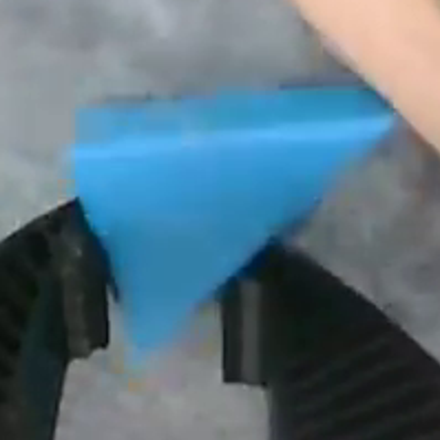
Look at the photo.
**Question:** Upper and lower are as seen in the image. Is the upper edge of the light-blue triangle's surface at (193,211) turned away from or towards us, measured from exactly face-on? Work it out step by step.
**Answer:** Normal (right, down, forward): x=-0.01, y=0.69, z=-0.72
Result: Towards us

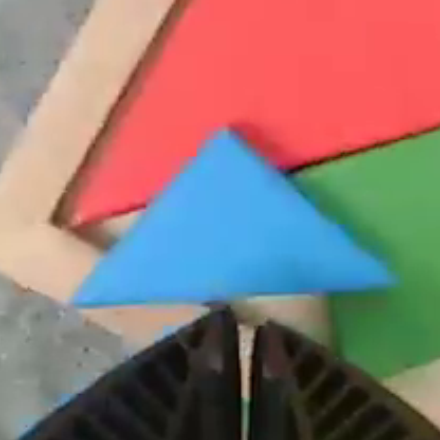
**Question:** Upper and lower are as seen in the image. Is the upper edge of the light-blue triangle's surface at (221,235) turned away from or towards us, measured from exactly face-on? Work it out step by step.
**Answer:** Normal (right, down, forward): x=-0.03, y=0.13, z=-0.99
Result: Towards us

